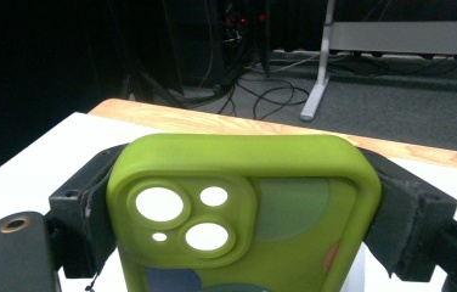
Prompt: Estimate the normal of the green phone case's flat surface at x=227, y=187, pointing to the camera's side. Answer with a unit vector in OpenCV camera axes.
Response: (0.09, 0.44, -0.89)

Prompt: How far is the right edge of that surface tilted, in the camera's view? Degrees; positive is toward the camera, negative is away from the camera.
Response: -6

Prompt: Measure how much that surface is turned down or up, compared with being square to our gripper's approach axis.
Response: down by 8 degrees

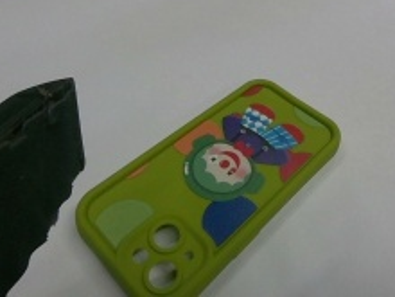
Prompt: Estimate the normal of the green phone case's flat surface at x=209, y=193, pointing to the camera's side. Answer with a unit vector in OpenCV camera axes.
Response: (0.00, -0.61, -0.79)

